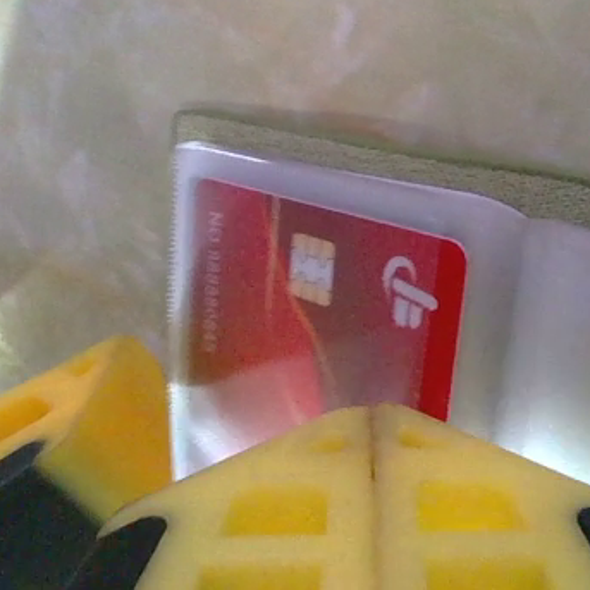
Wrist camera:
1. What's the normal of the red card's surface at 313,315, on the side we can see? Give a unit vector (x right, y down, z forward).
[-0.61, 0.24, -0.76]
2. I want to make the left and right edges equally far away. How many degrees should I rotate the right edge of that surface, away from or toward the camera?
Turn it 38 degrees away from the camera
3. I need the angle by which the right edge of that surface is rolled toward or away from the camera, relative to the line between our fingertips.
32 degrees toward
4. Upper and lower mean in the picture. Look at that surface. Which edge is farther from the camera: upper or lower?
Lower
